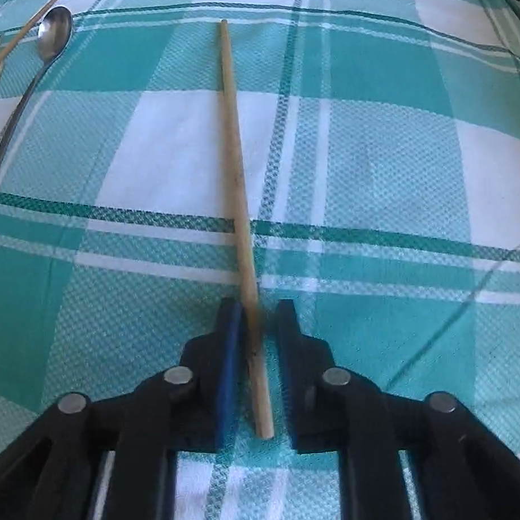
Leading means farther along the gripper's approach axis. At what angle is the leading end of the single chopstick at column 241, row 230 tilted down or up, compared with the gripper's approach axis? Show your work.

Ends: upper column 223, row 19; lower column 264, row 439
Axis, lower to upper (right, down, forward): [-0.11, -0.94, 0.33]
Fingers: [-0.02, -0.38, 0.93]
Result: 48 degrees up.

